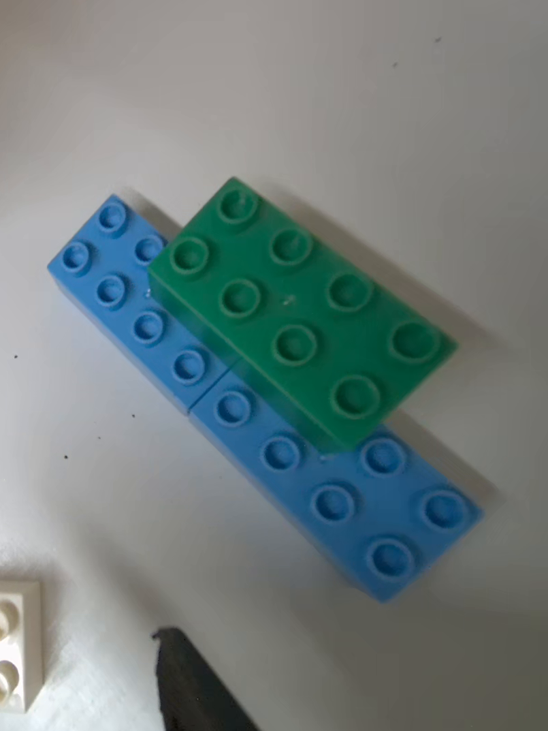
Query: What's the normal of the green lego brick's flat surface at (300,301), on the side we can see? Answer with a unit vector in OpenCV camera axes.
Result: [0.20, -0.25, -0.95]
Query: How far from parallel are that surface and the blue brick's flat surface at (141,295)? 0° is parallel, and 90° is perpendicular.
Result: 2 degrees.
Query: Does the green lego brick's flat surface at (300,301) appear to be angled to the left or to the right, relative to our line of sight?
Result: To the right.
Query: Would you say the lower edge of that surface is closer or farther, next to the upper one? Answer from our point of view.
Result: Closer.
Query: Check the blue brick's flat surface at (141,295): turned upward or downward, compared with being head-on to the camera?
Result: Upward.
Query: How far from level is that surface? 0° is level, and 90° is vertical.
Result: 1 degree.
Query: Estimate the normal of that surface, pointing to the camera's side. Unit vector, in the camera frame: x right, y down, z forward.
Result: [0.23, -0.24, -0.94]
